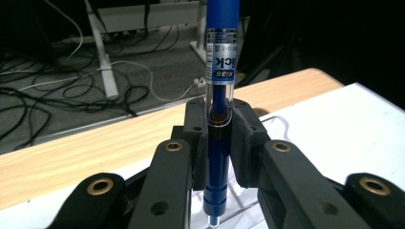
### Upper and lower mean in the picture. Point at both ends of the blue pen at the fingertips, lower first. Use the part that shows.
(x=216, y=226) and (x=222, y=0)

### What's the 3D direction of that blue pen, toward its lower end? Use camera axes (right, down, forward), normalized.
(-0.01, 0.96, 0.27)

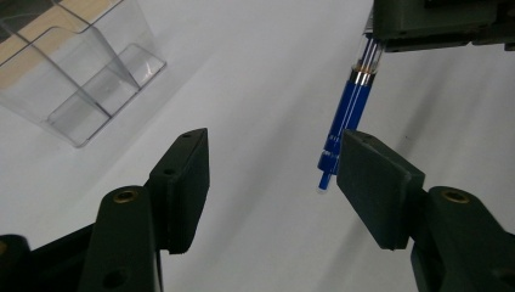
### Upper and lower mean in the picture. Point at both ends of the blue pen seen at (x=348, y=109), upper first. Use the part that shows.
(x=384, y=16) and (x=317, y=189)

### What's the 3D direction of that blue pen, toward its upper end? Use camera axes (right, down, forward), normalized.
(0.29, -0.93, -0.25)

